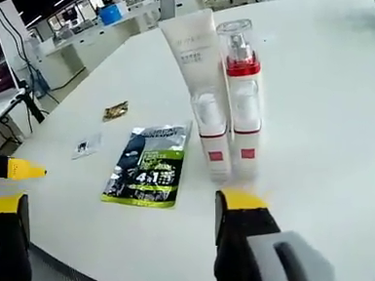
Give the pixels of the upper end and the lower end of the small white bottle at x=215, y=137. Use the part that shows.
x=204, y=91 and x=222, y=183
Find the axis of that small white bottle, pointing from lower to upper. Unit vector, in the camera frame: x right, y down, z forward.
x=-0.23, y=-0.76, z=-0.60
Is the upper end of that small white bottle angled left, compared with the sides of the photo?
yes
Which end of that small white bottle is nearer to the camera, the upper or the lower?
upper
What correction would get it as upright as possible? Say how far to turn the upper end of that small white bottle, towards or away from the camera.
turn it towards the camera by 5 deg
